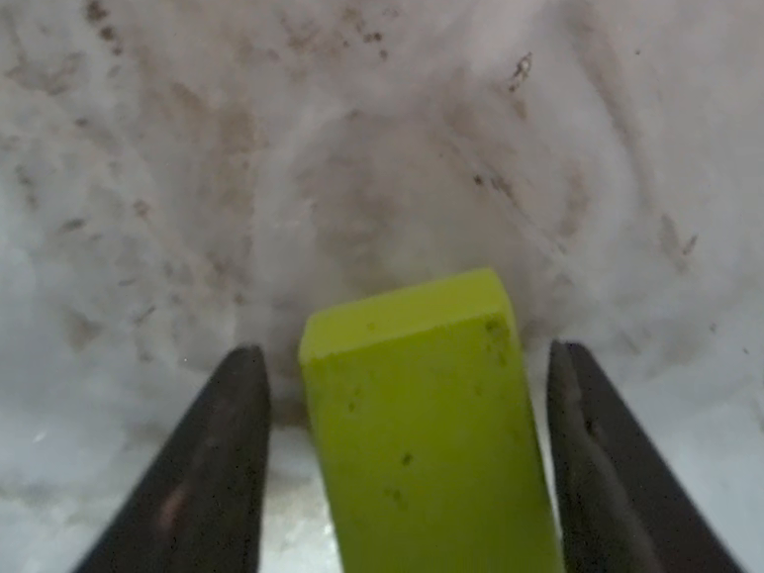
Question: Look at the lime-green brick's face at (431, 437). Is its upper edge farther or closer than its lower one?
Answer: Closer.

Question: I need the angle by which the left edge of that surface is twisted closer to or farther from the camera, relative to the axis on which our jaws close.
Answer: Closer to the camera by 2 degrees.

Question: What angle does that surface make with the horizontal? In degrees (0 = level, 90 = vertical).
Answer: 6 degrees.

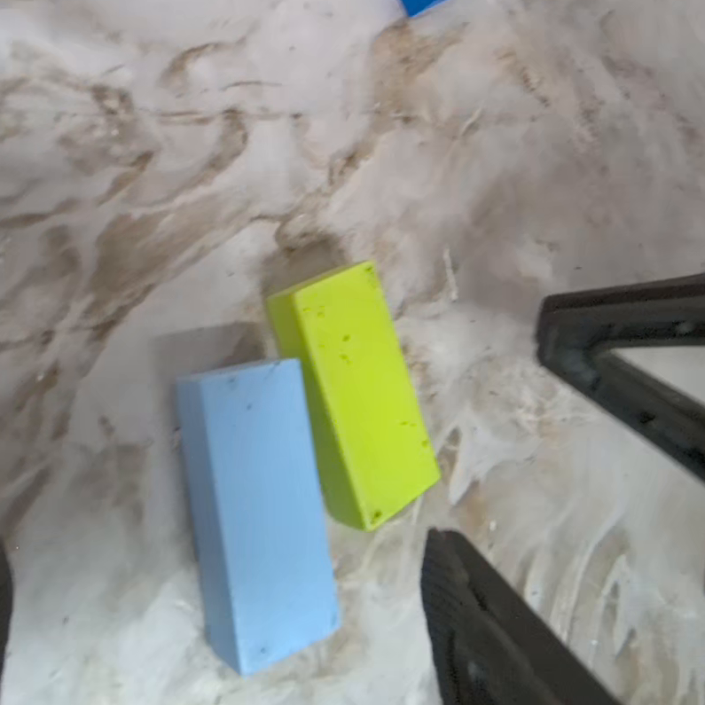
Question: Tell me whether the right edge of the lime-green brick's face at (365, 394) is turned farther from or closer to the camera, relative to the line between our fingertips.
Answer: Farther from the camera.

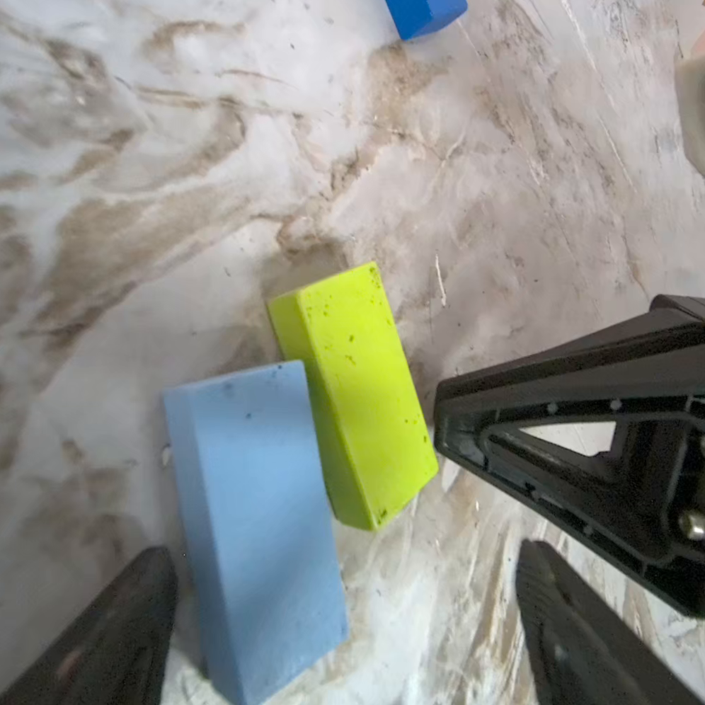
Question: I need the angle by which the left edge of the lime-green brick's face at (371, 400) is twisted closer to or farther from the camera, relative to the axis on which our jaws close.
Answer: Closer to the camera by 40 degrees.

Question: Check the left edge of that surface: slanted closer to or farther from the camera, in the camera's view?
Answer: Closer to the camera.

